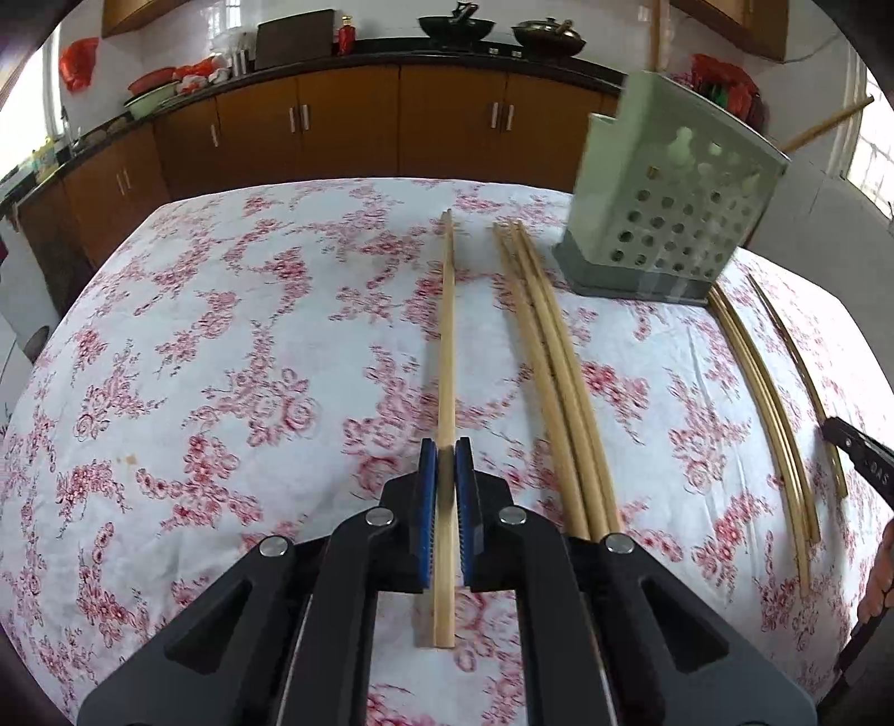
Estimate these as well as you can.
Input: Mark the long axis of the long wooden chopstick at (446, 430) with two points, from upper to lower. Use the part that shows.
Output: (448, 210) and (443, 648)
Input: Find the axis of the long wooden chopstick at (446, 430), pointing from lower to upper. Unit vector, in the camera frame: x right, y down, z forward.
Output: [0.01, -0.79, 0.61]
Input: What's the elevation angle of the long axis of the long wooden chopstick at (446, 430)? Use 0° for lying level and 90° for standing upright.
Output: 0 degrees.
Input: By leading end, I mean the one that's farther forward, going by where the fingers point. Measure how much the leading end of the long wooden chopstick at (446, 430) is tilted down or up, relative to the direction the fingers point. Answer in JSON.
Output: {"direction": "up", "degrees": 37}
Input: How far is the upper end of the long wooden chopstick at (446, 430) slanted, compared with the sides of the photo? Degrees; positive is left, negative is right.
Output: -1
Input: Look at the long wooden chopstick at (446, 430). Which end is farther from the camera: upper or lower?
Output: Upper.
